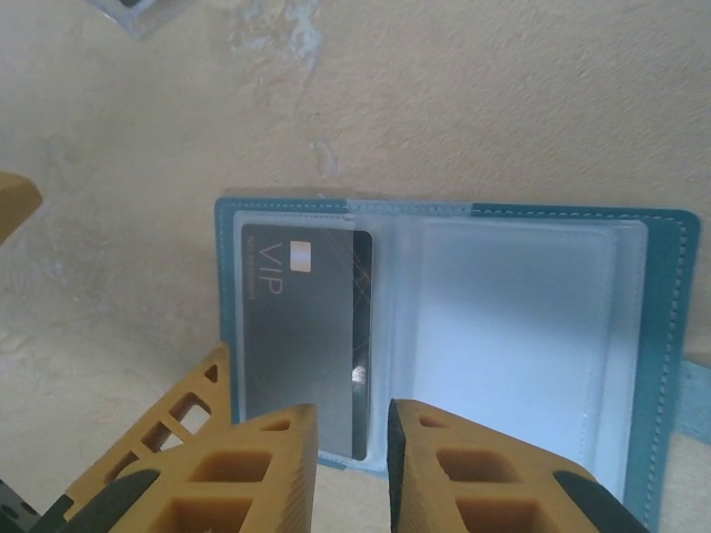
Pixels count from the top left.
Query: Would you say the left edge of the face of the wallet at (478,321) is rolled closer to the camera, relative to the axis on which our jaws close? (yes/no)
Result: No
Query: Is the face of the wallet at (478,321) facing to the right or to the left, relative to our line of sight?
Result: Left
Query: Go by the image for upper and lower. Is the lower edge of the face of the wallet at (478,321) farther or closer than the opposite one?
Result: Farther
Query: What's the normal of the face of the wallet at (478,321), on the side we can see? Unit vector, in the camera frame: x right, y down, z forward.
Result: (-0.41, 0.12, -0.90)
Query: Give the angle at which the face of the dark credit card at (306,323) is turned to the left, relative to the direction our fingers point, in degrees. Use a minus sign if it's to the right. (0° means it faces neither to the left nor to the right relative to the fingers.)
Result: 24
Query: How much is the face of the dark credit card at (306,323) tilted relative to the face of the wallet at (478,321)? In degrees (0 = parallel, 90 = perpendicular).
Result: 1°
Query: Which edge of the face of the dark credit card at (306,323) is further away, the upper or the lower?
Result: Lower
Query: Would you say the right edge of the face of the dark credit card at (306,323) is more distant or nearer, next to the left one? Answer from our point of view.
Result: Nearer
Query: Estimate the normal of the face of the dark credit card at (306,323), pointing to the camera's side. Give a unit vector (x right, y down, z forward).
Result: (-0.40, 0.14, -0.91)
